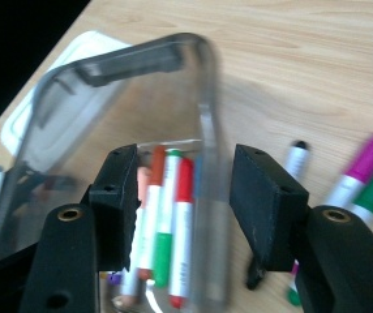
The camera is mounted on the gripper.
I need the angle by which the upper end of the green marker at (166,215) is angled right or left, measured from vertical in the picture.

right by 6°

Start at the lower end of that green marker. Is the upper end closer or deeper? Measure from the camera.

deeper

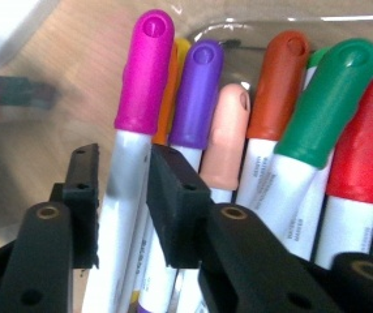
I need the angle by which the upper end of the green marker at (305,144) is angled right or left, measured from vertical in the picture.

right by 27°

